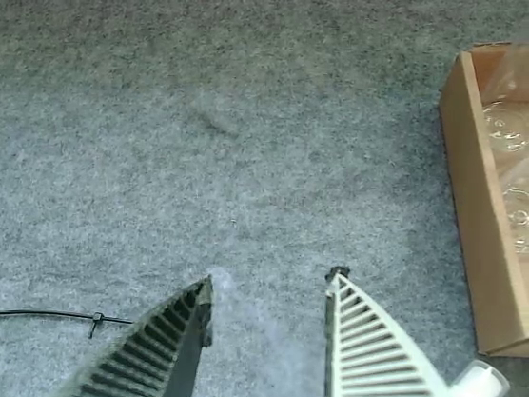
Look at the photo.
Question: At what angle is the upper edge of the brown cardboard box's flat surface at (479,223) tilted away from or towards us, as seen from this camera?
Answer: 4 degrees away from us

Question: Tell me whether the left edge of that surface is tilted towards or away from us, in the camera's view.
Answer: Away from us

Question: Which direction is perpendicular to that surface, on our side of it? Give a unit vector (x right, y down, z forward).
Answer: x=-1.00, y=-0.02, z=0.04

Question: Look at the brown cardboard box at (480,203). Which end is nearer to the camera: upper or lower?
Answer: The lower end

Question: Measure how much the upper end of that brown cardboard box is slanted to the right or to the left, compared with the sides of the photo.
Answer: 11 degrees to the left

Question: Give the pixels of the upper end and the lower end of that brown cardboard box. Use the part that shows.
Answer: (450,54) and (510,356)

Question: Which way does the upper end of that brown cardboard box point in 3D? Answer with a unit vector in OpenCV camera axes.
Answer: x=0.03, y=-0.87, z=0.50

